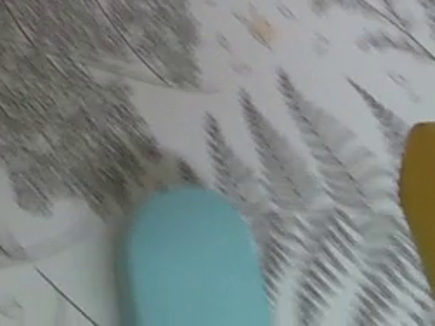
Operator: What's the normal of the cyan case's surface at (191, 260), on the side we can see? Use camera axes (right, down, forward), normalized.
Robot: (0.31, -0.30, -0.90)
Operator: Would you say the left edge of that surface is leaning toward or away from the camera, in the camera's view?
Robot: toward
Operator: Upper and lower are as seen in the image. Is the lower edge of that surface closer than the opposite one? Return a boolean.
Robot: true
